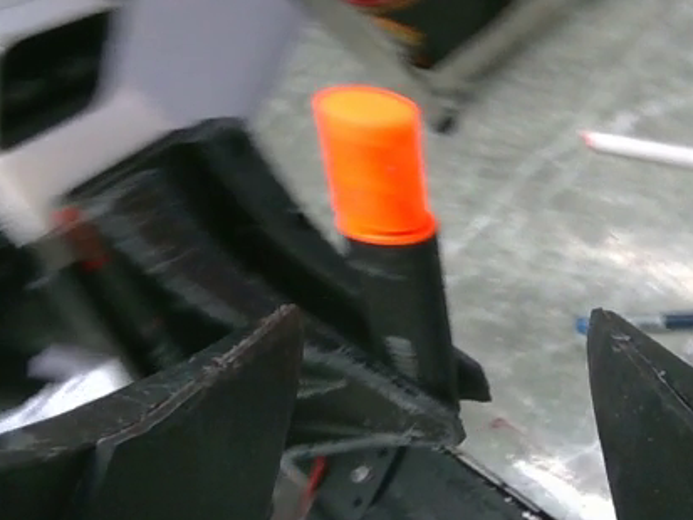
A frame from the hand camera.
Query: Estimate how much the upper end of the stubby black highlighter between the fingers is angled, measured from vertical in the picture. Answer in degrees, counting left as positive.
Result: 13
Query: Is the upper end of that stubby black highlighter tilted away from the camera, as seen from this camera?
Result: No.
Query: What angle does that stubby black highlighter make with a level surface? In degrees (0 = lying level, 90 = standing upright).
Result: 51 degrees.
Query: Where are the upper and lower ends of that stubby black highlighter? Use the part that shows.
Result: (357, 82) and (430, 409)
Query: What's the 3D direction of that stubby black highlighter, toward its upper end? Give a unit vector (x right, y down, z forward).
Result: [-0.22, -0.79, -0.57]
